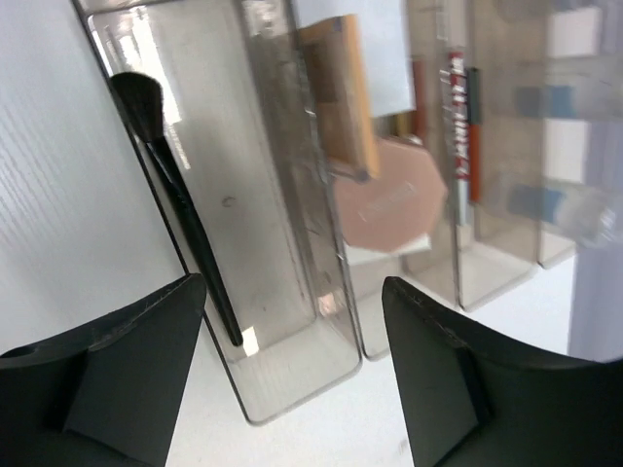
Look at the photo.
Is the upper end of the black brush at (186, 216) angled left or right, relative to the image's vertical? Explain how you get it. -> Ends: upper (127, 71); lower (240, 344)
Result: left
